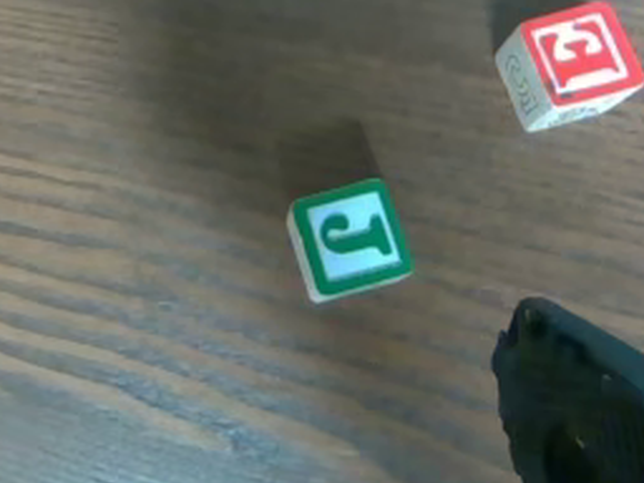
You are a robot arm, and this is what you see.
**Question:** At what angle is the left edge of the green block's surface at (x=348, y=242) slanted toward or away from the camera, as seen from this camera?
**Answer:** 7° toward the camera

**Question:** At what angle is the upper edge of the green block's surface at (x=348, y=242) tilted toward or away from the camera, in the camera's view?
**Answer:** 7° away from the camera

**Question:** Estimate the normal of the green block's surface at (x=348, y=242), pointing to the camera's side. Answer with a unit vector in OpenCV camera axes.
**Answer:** [0.08, -0.12, -0.99]

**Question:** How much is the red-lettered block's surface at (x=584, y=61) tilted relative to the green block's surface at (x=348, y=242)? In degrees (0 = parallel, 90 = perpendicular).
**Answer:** 1°

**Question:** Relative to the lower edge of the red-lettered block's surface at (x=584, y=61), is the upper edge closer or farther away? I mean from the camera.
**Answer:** farther away

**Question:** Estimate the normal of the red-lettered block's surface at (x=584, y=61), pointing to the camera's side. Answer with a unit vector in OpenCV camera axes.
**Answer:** [0.06, -0.12, -0.99]

